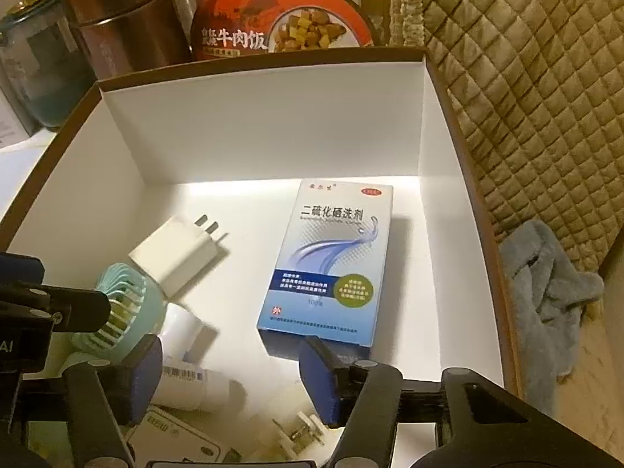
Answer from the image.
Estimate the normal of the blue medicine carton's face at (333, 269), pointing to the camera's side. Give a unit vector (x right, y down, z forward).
[-0.08, -0.62, -0.78]
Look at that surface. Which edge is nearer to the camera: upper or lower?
lower
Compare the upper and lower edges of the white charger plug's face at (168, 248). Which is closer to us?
lower
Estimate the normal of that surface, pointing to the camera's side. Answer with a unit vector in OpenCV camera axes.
[-0.04, -0.62, -0.79]
